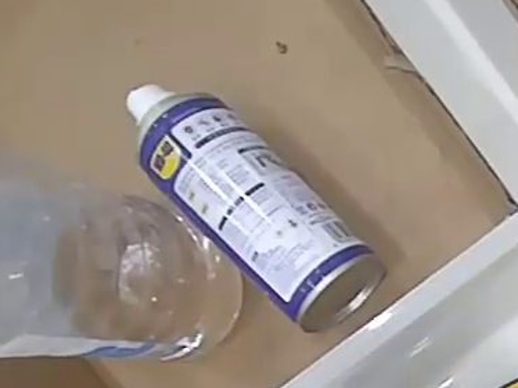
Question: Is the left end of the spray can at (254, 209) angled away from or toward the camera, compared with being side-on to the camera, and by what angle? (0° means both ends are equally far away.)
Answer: 29° away from the camera

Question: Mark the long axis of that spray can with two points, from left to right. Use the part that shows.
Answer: (134, 88) and (355, 309)

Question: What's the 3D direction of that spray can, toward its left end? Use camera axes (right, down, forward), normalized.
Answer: (-0.60, -0.64, 0.48)

